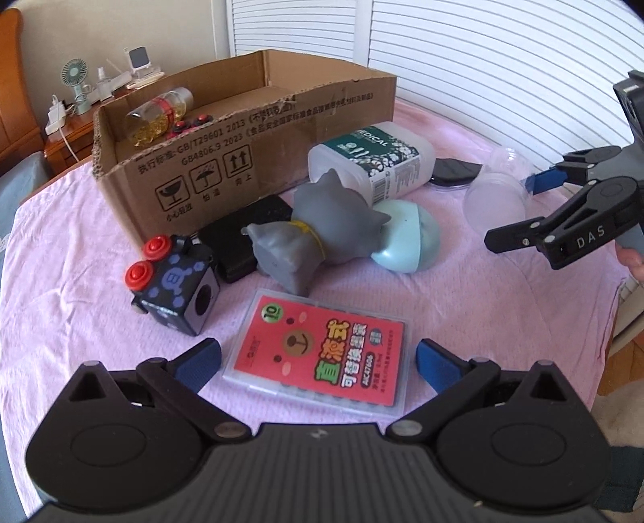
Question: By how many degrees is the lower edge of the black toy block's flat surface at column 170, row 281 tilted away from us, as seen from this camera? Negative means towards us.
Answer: -37

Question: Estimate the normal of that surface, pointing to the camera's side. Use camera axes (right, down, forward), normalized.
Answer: (0.03, -0.61, -0.79)

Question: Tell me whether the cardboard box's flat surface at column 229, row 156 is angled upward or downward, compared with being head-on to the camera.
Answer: down

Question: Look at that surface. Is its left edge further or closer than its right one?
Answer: closer

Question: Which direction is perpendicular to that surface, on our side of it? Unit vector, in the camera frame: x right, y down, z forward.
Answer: (0.64, 0.59, -0.49)

